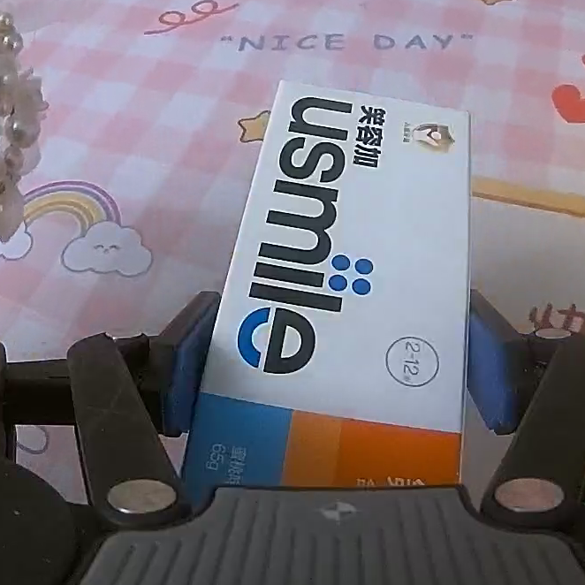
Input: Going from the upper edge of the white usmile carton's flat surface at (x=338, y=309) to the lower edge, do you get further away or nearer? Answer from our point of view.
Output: Nearer.
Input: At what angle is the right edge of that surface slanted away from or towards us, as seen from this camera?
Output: 5° away from us.
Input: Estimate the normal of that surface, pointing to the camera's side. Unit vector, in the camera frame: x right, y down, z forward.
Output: [0.02, -0.45, -0.89]
